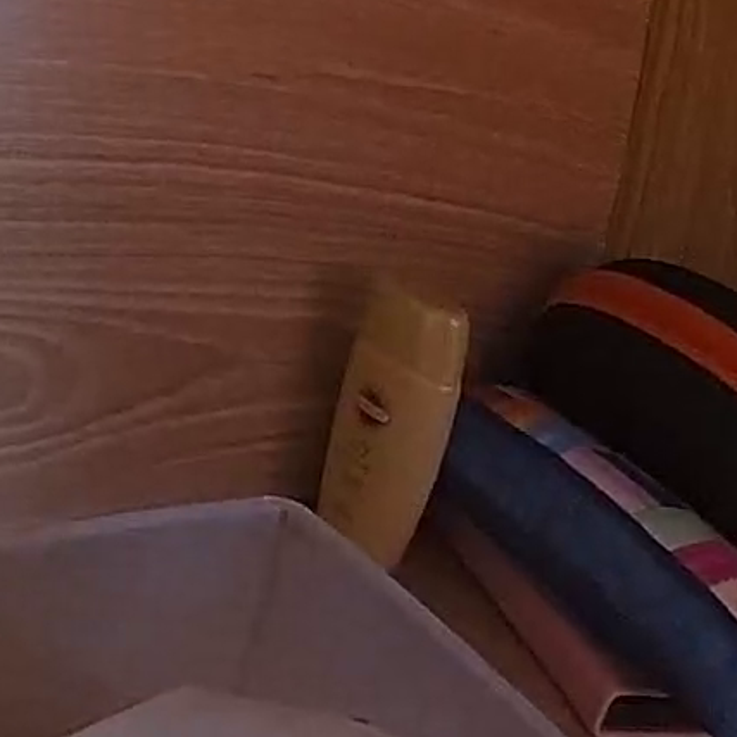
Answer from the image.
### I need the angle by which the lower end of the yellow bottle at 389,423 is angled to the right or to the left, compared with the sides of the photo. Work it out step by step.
Ends: lower 355,557; upper 418,290
Result: 13° left

